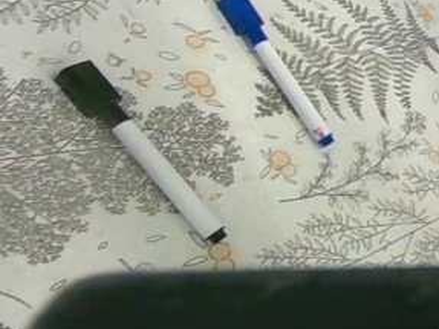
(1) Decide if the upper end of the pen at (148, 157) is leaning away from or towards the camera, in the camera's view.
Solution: away
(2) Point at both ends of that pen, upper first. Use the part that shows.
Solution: (68, 67) and (221, 239)
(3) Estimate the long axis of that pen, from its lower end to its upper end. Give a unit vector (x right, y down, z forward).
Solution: (-0.59, -0.80, 0.10)
